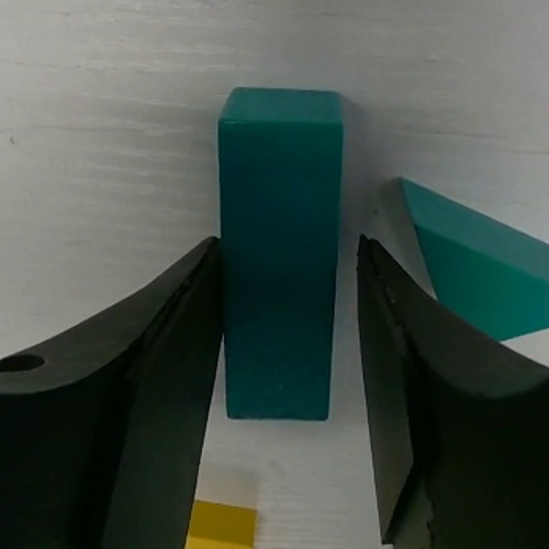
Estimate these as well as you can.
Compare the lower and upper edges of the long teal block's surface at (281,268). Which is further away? Lower
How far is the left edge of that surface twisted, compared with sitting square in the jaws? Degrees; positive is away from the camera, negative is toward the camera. -2
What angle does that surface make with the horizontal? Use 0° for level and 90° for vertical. 1°
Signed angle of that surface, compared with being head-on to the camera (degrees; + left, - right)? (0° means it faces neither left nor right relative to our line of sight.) 2
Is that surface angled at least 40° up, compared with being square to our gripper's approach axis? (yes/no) No
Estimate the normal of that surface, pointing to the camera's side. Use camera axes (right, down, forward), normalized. [-0.04, 0.52, -0.86]
